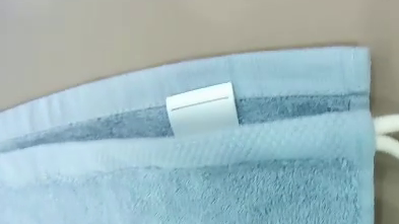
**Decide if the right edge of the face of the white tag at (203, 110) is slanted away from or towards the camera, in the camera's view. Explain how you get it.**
Normal (right, down, forward): (-0.38, 0.06, -0.92)
Result: Towards

